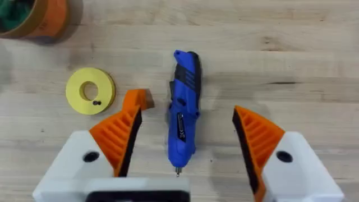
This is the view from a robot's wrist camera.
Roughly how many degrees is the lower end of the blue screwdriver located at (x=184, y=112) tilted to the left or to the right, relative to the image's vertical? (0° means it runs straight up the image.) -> 5° to the left
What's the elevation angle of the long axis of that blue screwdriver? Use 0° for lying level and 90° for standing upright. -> 3°
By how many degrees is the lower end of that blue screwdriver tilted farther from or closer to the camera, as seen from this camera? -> 3° farther from the camera
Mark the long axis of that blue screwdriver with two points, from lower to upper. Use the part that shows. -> (x=178, y=177) and (x=189, y=51)
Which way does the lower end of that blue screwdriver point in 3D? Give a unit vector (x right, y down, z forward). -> [-0.08, 1.00, -0.01]
